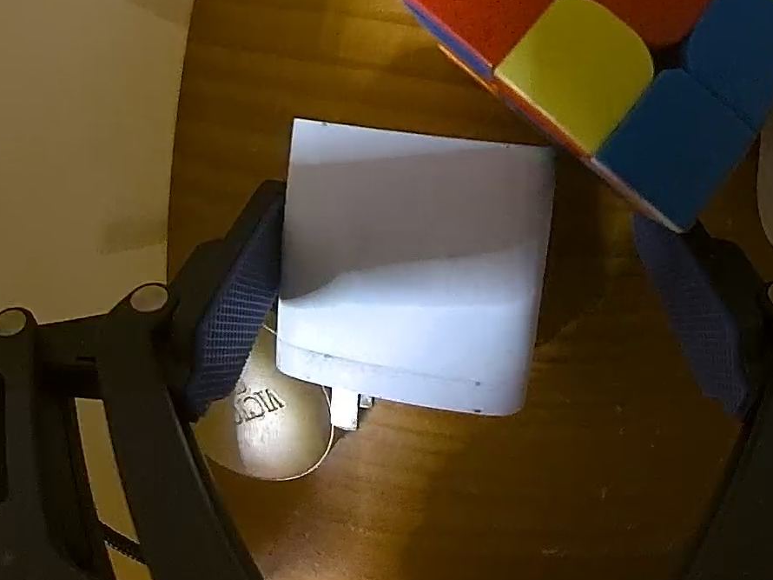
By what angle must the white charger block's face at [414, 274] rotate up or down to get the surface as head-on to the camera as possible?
turn it 15° up
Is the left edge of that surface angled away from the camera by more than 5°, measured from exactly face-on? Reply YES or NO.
YES
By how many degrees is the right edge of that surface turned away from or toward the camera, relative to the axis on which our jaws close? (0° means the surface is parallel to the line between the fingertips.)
10° toward the camera
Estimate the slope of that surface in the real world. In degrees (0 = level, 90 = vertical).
3°
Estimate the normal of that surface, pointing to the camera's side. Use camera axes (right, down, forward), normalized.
[-0.29, 0.28, -0.91]
